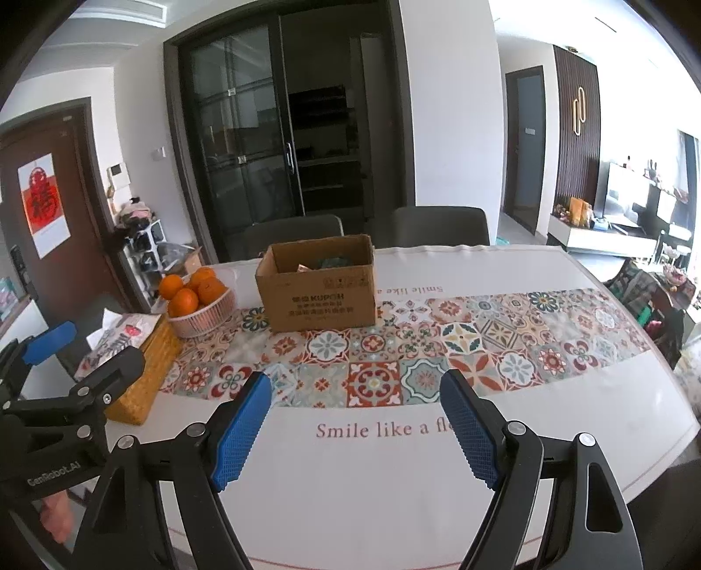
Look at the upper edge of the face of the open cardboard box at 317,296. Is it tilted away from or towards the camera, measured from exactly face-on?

towards the camera

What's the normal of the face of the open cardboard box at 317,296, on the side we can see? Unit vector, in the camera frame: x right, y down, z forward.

x=0.00, y=0.56, z=-0.83

